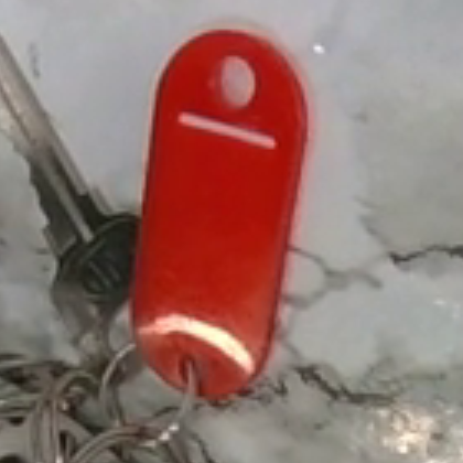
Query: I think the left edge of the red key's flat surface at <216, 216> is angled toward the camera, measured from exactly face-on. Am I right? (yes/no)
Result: No
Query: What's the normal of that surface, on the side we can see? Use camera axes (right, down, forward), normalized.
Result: (-0.45, 0.07, -0.89)
